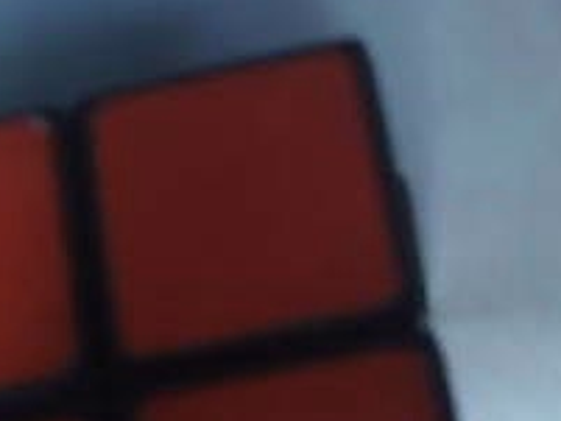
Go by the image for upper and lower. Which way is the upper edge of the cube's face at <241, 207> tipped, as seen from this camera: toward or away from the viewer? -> Away.
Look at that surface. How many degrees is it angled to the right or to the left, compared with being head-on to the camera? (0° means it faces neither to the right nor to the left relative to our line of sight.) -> Left by 7°.
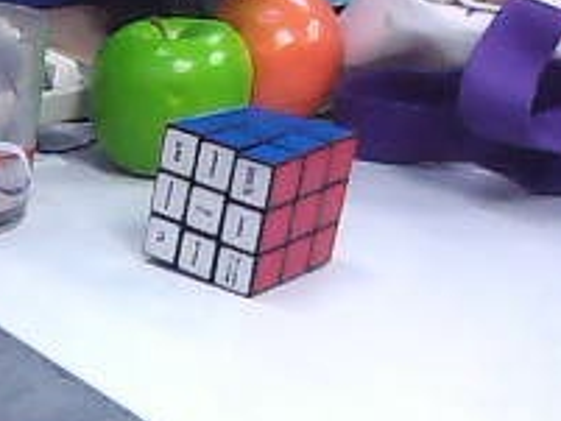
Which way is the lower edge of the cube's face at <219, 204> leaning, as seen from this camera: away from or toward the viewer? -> Away.
